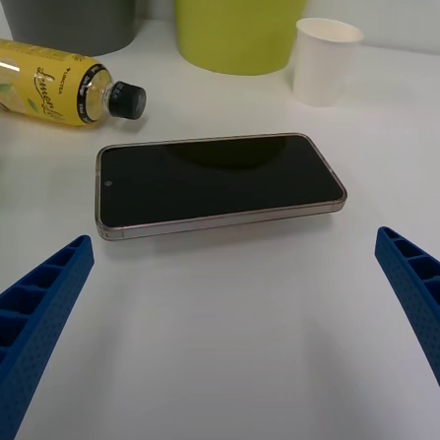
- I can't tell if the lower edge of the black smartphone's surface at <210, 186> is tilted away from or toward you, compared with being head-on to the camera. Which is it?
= Toward me.
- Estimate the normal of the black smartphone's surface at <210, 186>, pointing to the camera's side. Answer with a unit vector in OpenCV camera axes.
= [0.09, -0.68, -0.73]
